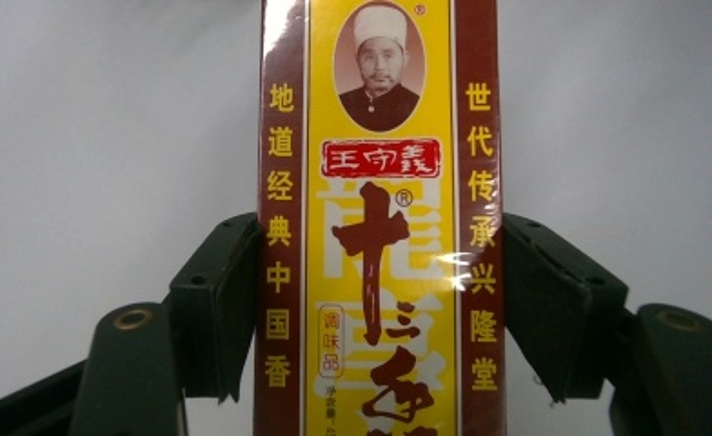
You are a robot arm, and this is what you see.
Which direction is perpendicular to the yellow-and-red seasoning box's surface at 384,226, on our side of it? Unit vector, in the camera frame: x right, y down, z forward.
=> x=0.00, y=-0.07, z=-1.00
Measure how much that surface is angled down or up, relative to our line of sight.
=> up by 3 degrees
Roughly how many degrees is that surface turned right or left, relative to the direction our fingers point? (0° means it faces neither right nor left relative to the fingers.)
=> left by 3 degrees
